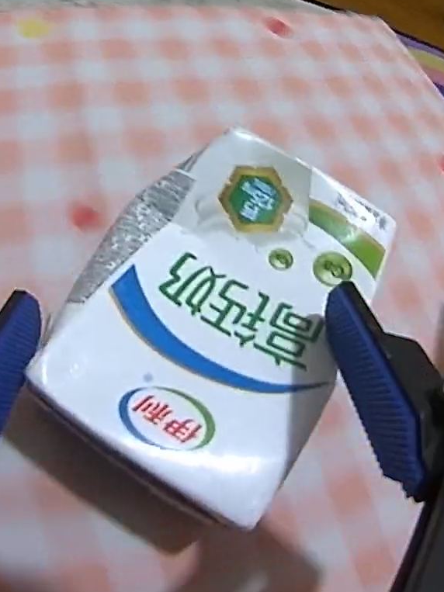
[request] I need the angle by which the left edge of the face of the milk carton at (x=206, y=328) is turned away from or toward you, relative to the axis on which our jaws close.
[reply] 10 degrees toward me
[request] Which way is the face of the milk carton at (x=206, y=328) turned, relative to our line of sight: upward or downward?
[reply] Upward
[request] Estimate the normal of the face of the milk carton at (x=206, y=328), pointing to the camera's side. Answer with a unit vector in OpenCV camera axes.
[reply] (0.25, -0.45, -0.86)
